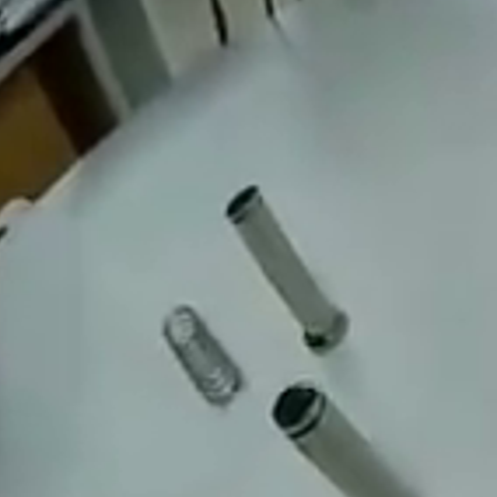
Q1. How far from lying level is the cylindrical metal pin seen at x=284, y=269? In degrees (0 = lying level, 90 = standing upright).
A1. 88°.

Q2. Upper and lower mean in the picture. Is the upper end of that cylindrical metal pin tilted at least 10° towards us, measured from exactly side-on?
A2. Yes.

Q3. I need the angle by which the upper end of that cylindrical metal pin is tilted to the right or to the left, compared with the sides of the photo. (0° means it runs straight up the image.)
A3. Left by 34°.

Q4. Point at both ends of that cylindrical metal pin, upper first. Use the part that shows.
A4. x=237, y=194 and x=335, y=342

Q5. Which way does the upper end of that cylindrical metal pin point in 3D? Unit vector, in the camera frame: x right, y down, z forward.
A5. x=-0.53, y=-0.69, z=-0.49

